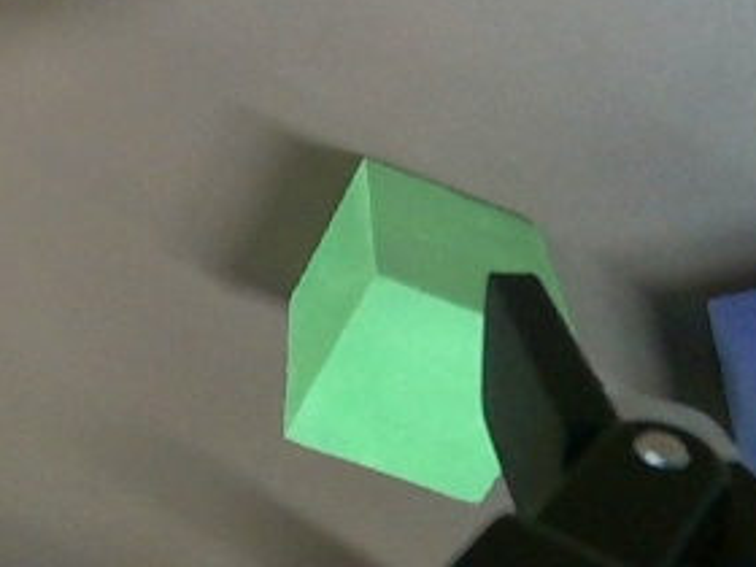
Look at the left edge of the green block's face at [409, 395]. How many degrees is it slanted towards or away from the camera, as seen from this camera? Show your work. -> Normal (right, down, forward): [0.03, 0.59, -0.81]
Result: 4 degrees towards
